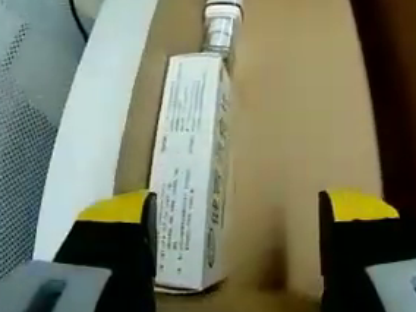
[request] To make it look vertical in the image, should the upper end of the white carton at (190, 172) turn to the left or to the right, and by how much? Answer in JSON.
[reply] {"turn": "left", "degrees": 1}
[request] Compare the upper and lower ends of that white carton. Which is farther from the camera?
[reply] Upper.
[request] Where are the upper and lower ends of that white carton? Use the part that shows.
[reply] (195, 52) and (189, 290)
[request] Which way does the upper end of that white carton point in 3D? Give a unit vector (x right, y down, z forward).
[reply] [0.02, -0.97, 0.25]
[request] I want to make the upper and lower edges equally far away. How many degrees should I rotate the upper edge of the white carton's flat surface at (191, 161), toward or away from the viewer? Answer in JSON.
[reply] {"turn": "toward", "degrees": 16}
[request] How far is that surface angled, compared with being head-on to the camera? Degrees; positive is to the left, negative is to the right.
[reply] 14
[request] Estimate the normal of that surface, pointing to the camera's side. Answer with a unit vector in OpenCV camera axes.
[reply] [-0.19, -0.28, -0.94]
